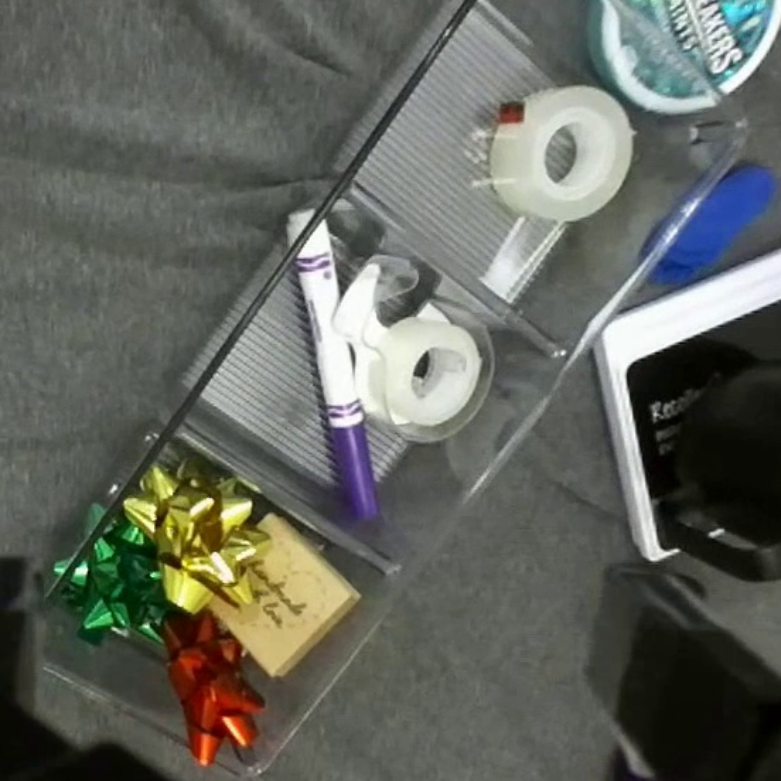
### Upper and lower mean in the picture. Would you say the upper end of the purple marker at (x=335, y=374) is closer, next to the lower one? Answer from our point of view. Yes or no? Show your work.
Ends: upper (x=307, y=226); lower (x=363, y=519)
Axis, lower to upper (right, down, forward): (-0.17, -0.95, -0.27)
Result: Yes.

